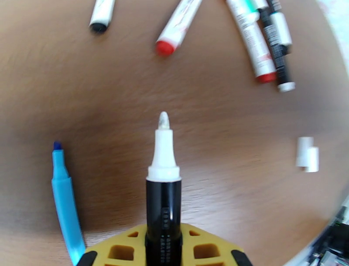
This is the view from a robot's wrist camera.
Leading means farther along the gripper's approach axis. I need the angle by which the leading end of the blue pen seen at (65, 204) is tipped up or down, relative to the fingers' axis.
59° up
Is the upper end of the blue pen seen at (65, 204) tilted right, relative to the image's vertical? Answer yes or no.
no
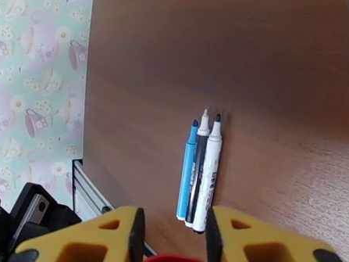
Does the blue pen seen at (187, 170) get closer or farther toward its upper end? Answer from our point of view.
closer
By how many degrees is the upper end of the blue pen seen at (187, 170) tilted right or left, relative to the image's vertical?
8° right
